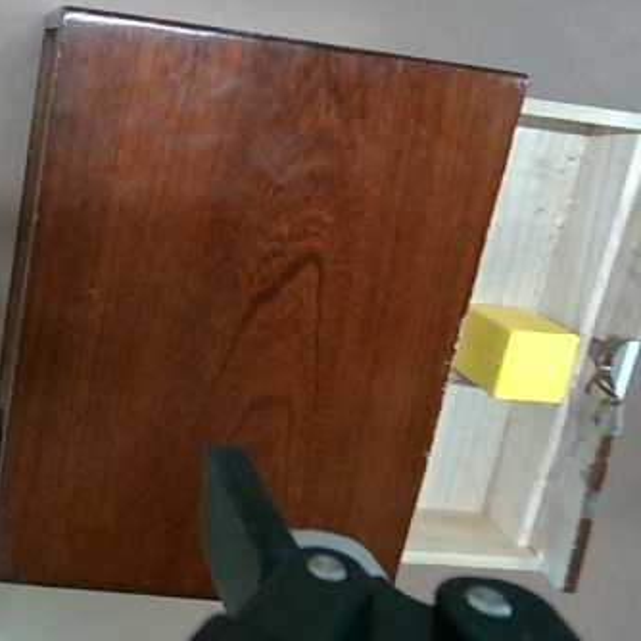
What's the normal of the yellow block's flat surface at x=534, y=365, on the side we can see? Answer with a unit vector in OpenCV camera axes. (0.32, 0.34, -0.88)
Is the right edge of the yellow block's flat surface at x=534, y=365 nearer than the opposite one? no
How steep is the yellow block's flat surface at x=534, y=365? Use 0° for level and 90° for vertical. 4 deg
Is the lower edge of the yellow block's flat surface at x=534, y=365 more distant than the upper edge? yes
